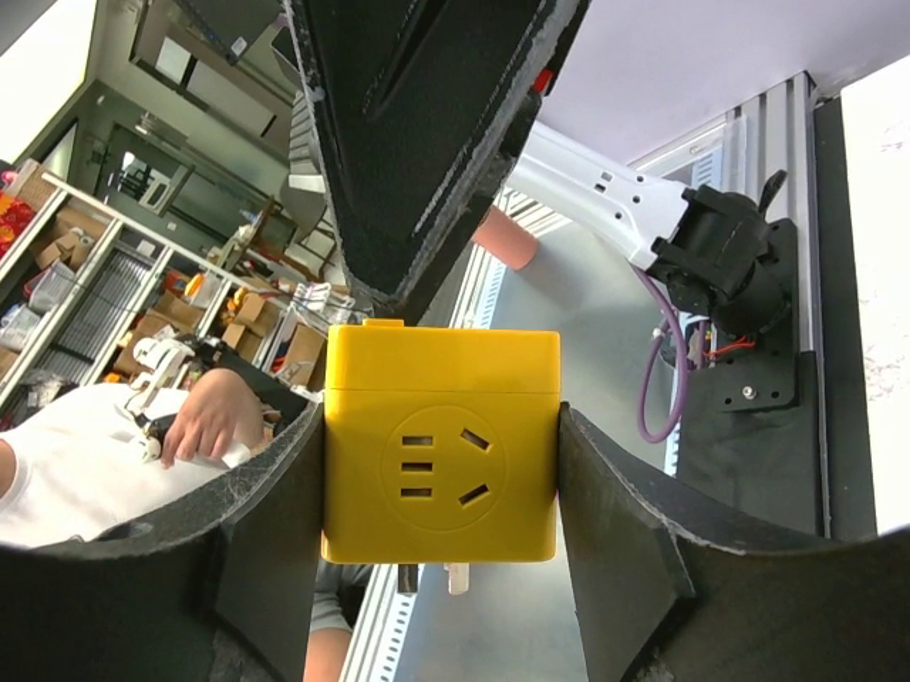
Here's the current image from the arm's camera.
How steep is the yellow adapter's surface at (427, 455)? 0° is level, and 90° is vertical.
63 degrees
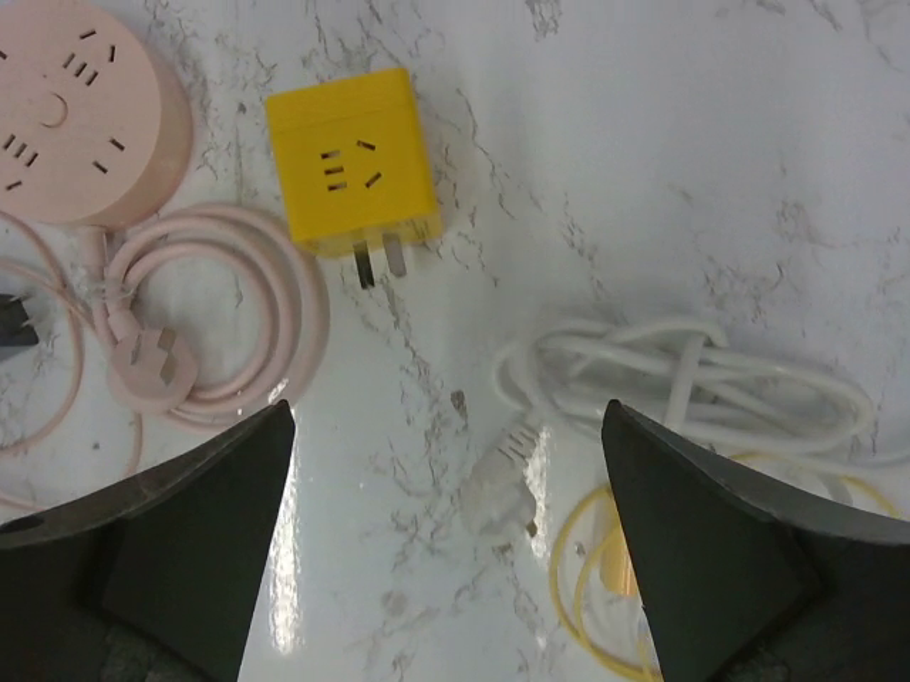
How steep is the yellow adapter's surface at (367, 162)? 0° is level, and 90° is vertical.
1 degree
